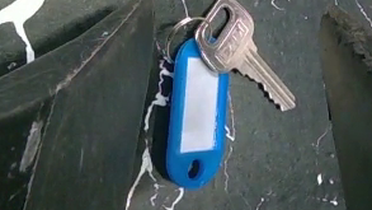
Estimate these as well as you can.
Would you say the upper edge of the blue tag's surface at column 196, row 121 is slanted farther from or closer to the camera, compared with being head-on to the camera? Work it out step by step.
Normal (right, down, forward): (0.52, 0.14, -0.84)
Result: Closer.
